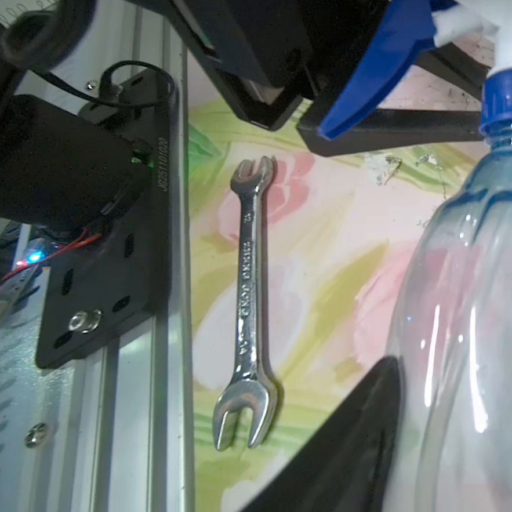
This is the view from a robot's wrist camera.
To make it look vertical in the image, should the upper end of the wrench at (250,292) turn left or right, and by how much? Turn it 1° left.
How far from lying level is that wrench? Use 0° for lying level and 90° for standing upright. 0°.
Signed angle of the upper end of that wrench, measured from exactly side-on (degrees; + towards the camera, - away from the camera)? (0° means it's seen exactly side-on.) -24
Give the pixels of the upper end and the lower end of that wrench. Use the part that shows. (253,156) and (247,449)
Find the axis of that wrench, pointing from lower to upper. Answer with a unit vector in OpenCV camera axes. x=-0.04, y=-0.90, z=0.44
